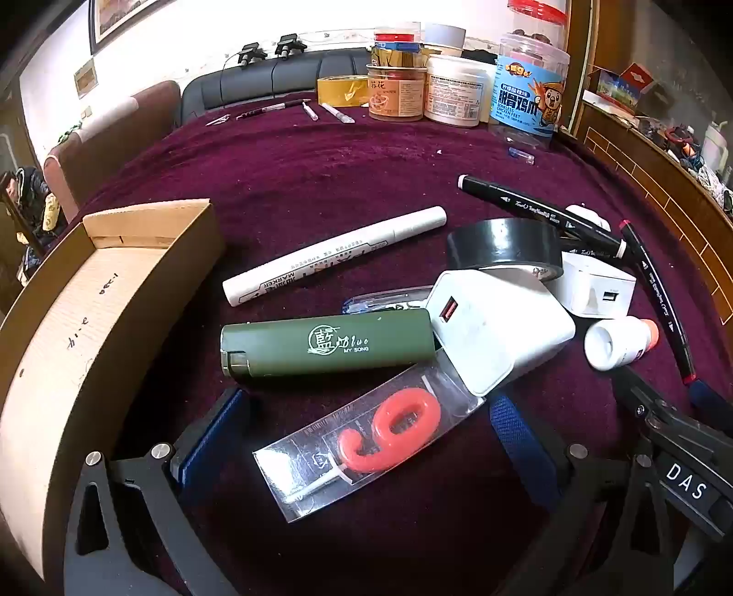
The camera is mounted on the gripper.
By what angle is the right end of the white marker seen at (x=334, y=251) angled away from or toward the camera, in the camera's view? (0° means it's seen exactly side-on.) 19 deg away from the camera.
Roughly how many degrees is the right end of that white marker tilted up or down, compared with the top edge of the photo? 20 deg up.
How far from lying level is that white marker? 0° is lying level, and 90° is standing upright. 1 deg.
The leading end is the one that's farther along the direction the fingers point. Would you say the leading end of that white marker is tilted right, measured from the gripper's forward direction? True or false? True.
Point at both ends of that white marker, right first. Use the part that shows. (x=446, y=213) and (x=225, y=296)
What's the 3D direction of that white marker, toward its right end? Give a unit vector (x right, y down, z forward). (0.87, -0.38, 0.31)
